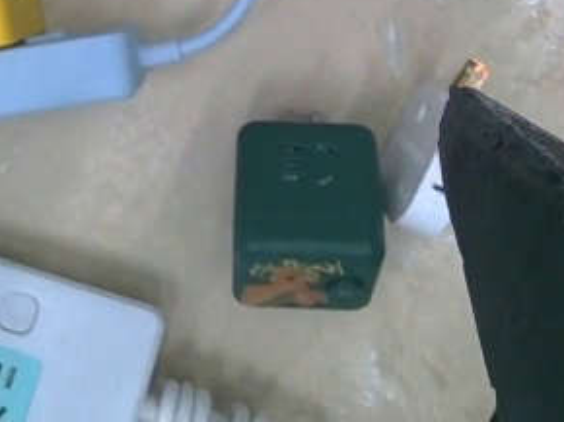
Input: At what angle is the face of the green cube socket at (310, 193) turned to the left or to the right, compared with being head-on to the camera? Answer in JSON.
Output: {"direction": "right", "degrees": 5}
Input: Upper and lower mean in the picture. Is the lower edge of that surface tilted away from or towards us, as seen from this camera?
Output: Towards
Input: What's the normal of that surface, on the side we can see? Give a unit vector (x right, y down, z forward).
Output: x=0.06, y=-0.44, z=-0.90
